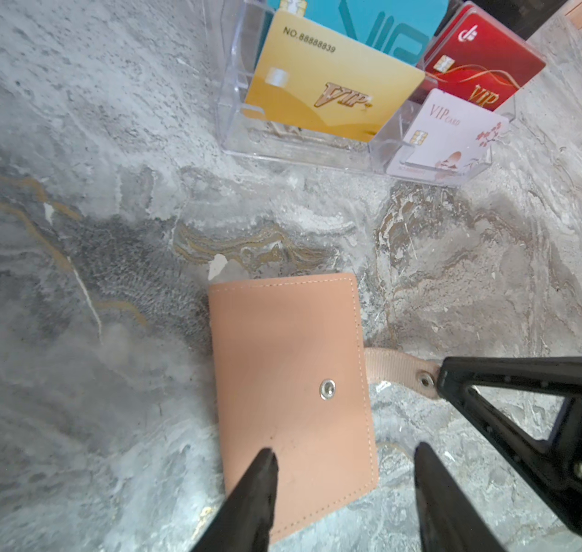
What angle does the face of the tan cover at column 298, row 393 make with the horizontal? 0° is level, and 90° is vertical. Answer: 6 deg
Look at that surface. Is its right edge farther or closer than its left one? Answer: farther
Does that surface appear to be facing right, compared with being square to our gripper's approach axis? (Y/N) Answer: Y
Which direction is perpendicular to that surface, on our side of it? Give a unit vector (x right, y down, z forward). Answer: x=0.32, y=-0.11, z=-0.94
